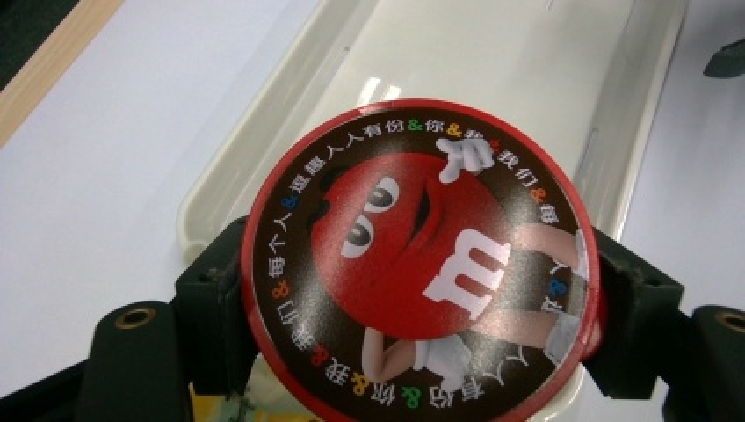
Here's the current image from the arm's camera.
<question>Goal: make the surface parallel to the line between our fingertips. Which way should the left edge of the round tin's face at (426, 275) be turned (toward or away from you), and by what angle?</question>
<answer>turn it 3° toward me</answer>
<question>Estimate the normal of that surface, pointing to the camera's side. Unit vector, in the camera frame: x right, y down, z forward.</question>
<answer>x=-0.05, y=-0.28, z=-0.96</answer>
